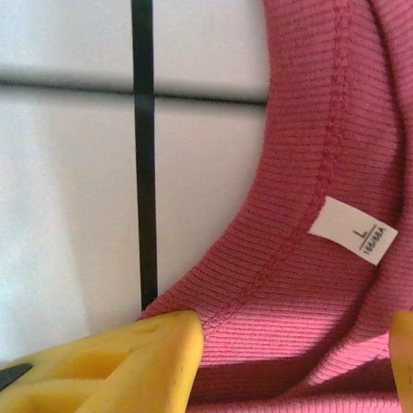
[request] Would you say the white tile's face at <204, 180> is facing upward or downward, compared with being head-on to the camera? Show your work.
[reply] Normal (right, down, forward): (-0.04, 0.35, -0.94)
Result: down
